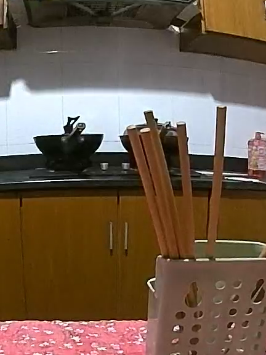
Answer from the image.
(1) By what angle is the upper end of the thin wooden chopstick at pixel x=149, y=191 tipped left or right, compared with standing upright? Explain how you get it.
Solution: Ends: upper x=131, y=126; lower x=165, y=257
Axis, lower to upper (right, down, forward): (-0.23, -0.83, -0.50)
Up: (0.03, -1.00, -0.05)
Result: 15 deg left
